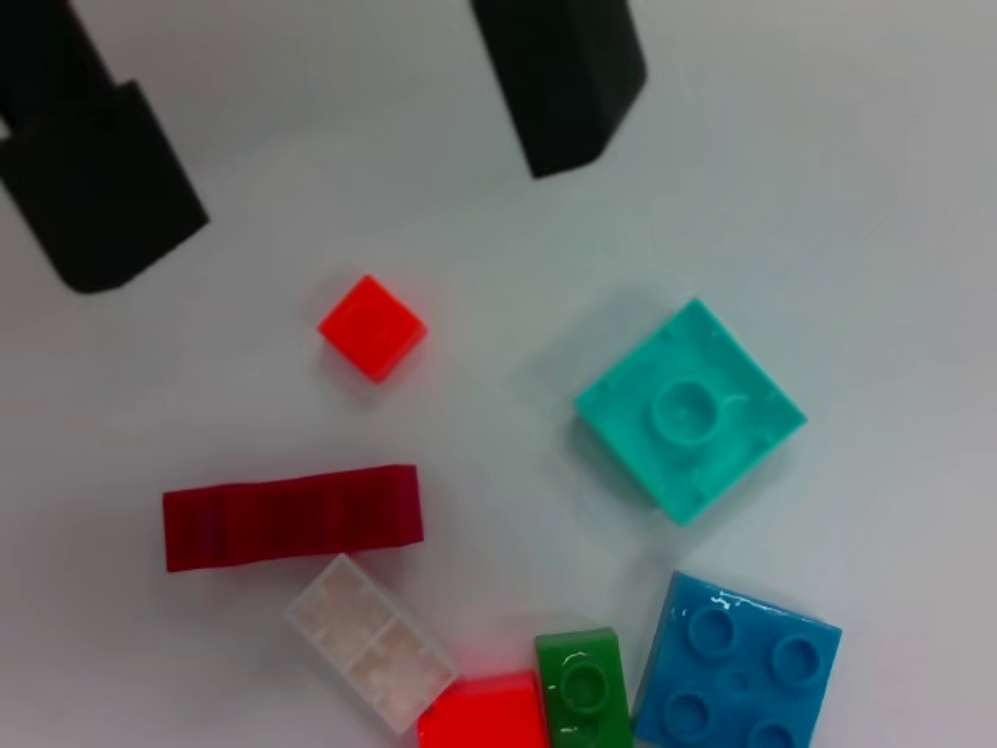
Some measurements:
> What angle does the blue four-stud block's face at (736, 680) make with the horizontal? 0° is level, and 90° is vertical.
3°
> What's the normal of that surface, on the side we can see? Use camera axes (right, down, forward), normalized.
[-0.09, -0.13, -0.99]
